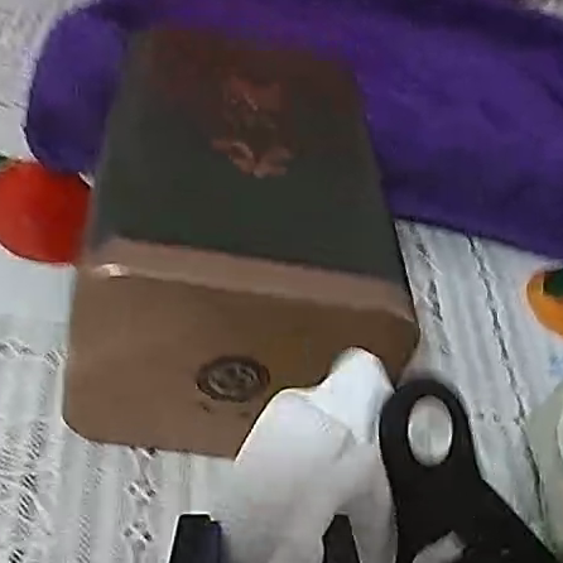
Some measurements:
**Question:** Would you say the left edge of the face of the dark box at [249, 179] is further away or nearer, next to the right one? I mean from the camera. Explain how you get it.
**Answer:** Normal (right, down, forward): [0.24, -0.70, -0.67]
Result: Nearer

